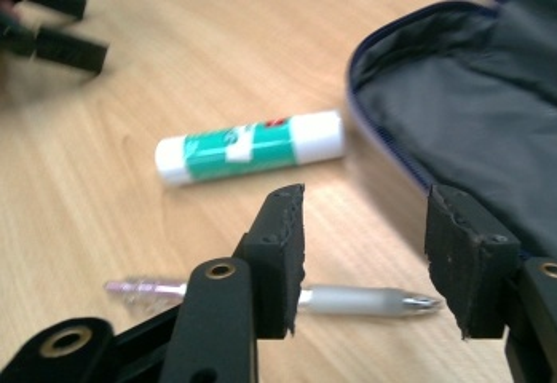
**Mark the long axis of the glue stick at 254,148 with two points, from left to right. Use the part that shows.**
156,165 and 343,133

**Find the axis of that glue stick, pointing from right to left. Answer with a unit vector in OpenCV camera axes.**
(-0.98, 0.17, 0.14)

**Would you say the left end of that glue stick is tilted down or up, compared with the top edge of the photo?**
down

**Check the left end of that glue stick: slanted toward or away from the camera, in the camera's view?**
away

